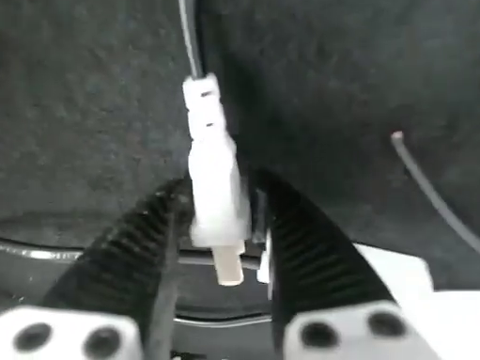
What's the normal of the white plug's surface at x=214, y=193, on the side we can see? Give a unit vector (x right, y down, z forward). (-0.04, 0.53, -0.85)
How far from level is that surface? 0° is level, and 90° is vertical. 18 degrees
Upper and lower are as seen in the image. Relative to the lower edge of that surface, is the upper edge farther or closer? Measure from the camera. closer
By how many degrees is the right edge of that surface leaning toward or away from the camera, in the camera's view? toward by 6 degrees
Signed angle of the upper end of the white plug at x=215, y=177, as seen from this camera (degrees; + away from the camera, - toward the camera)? -34
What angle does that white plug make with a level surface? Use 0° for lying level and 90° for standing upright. 15 degrees
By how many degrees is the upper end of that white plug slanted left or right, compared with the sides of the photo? left by 8 degrees
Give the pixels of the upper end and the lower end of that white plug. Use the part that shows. x=200, y=75 and x=231, y=285
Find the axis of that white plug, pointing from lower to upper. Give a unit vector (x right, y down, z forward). (-0.10, -0.84, -0.54)
